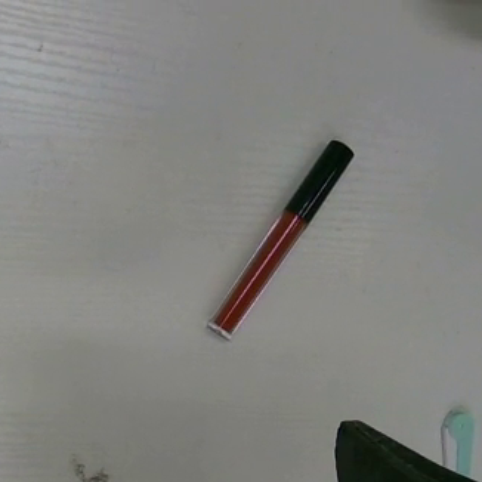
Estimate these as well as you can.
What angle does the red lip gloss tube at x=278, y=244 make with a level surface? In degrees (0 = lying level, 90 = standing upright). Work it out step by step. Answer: Ends: lower x=217, y=334; upper x=345, y=145
Axis, upper to lower (right, down, forward): (-0.55, 0.83, -0.09)
Up: (0.31, 0.05, -0.95)
Result: 3°
